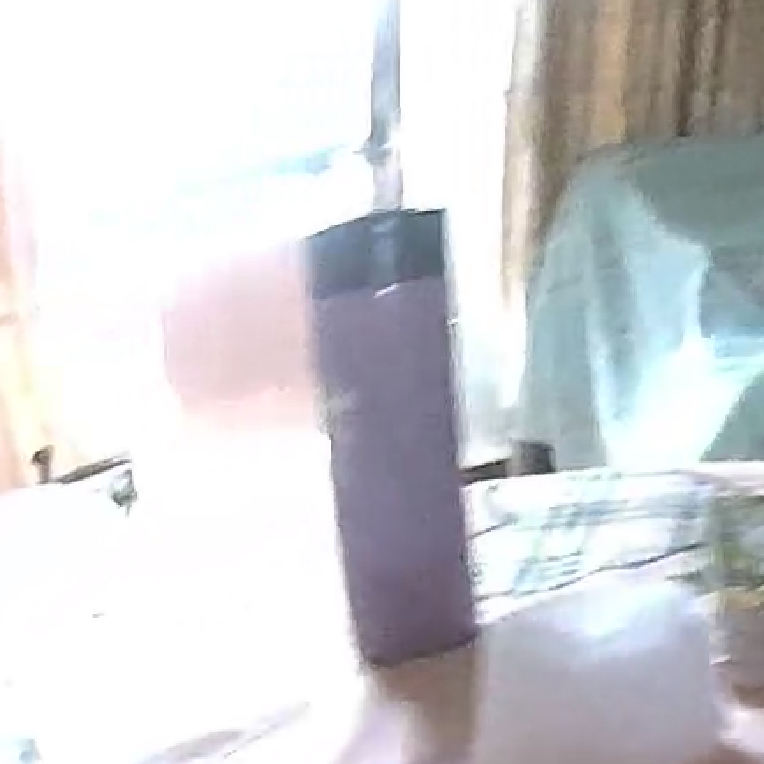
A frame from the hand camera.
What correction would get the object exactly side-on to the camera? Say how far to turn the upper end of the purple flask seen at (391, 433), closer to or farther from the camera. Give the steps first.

Ends: upper (373, 212); lower (423, 655)
Axis, lower to upper (right, down, forward): [-0.16, -0.99, -0.04]
Result: Turn it 5° farther from the camera.

